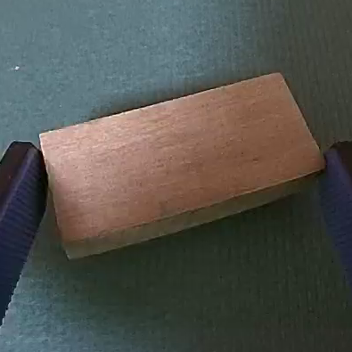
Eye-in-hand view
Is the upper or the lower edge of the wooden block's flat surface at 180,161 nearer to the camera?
the lower edge

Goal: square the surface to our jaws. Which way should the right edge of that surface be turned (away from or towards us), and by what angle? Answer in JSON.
{"turn": "none", "degrees": 0}

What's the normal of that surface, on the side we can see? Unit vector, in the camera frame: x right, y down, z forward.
[0.00, -0.34, -0.94]

